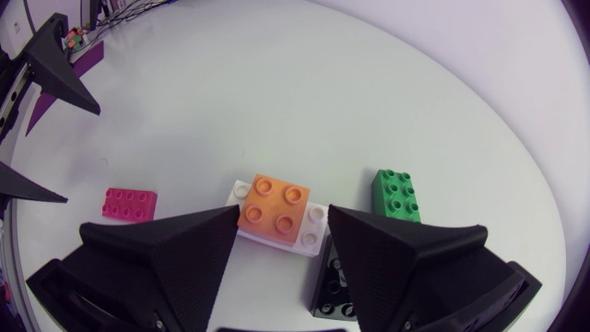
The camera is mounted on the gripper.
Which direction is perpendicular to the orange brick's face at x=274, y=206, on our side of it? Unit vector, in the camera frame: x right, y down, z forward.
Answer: (0.09, -0.47, -0.88)
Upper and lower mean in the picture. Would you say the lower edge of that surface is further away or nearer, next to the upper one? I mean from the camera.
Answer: Nearer.
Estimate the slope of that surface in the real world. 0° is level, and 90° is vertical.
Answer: 2°.
